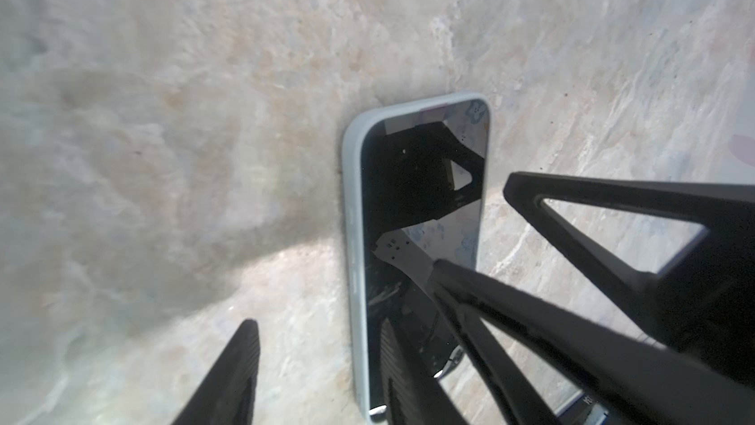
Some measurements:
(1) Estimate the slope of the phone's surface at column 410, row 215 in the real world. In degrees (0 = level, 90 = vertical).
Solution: 1 deg
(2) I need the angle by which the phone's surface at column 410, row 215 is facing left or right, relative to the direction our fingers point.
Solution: 27 deg right
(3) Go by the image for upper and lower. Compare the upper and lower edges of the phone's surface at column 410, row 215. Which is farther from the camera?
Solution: The lower edge
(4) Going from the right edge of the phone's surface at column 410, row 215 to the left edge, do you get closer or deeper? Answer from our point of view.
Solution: Closer
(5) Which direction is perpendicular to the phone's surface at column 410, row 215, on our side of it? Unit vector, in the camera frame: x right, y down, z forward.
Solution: x=0.60, y=0.38, z=-0.70
